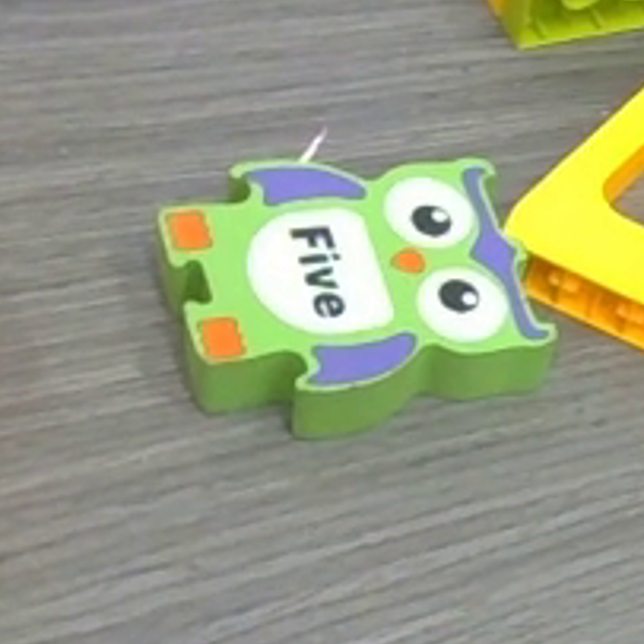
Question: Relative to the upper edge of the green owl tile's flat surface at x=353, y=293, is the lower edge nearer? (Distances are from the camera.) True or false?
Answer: true

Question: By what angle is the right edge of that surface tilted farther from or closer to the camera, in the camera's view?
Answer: 6° farther from the camera

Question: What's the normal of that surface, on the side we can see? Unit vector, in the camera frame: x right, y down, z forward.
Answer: x=0.07, y=-0.57, z=-0.82

